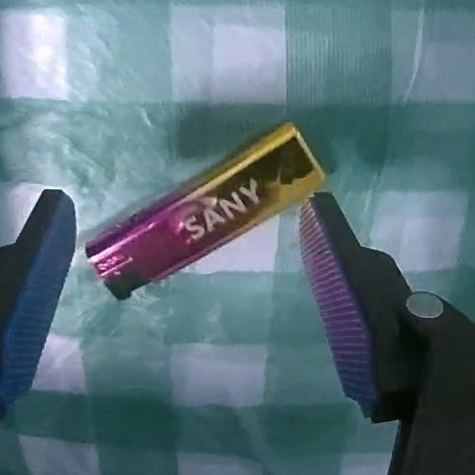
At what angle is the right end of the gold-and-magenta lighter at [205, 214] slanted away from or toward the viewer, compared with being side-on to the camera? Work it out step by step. Ends: right [310, 149]; left [97, 274]
Axis, left to right (right, down, forward): (0.85, -0.50, -0.18)
Result: 13° toward
